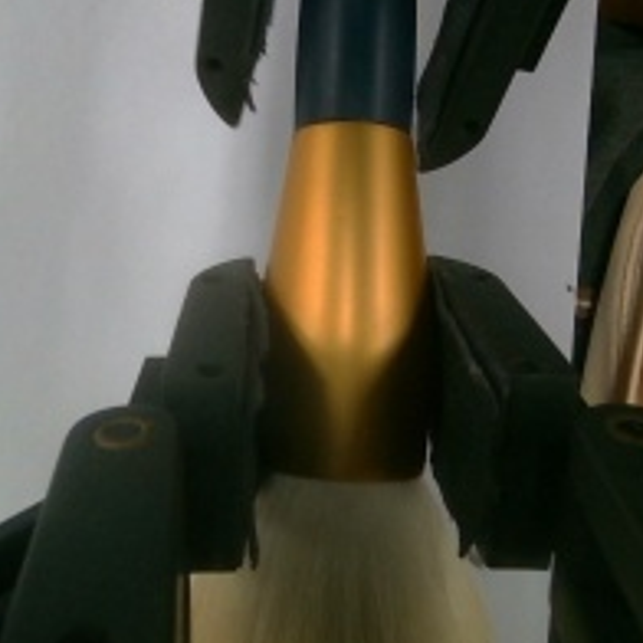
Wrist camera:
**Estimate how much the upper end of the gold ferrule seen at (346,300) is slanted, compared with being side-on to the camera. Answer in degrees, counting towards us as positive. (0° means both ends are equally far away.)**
-5

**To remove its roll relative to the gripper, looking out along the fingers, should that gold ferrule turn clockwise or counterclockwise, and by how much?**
Turn it 2 deg CCW.

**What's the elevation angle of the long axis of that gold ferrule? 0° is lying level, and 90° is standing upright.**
3 deg.

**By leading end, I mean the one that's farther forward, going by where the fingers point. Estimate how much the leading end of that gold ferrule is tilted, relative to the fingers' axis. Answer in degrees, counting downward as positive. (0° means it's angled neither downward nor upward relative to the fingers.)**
-65

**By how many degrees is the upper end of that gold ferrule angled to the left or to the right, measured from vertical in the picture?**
1 deg right.

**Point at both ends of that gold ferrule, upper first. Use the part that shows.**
(350,122) and (342,480)

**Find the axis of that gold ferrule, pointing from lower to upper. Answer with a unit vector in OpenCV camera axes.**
(0.03, -1.00, 0.06)

